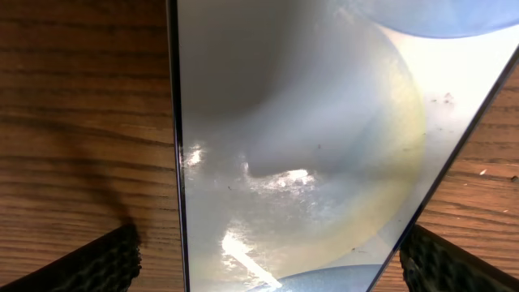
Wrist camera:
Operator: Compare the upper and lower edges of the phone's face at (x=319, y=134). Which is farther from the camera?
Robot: lower
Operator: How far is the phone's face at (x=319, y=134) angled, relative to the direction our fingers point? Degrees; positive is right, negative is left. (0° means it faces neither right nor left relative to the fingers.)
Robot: 2
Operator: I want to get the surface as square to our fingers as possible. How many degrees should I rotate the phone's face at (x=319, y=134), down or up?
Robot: turn it 4 degrees up
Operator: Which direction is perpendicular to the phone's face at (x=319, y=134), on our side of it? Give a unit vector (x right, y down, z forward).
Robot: x=0.03, y=0.51, z=-0.86
